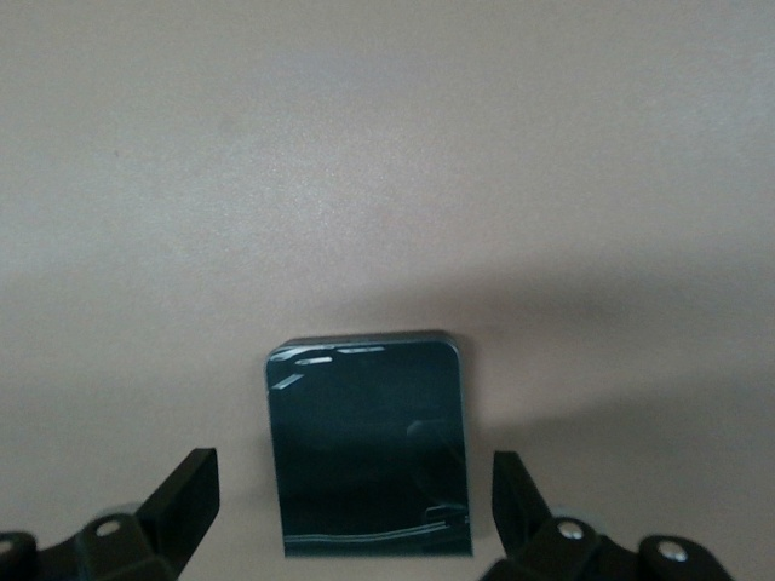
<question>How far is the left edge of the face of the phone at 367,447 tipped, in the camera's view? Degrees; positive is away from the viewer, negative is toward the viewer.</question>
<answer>11</answer>
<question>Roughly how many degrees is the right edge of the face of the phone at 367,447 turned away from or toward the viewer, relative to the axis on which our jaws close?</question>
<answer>8° toward</answer>
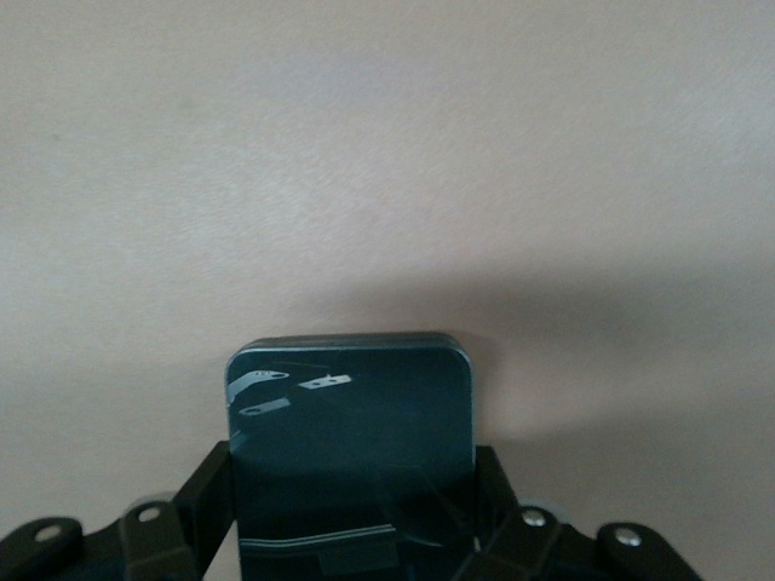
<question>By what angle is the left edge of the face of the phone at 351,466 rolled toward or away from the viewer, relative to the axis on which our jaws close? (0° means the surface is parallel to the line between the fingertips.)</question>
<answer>2° away</answer>
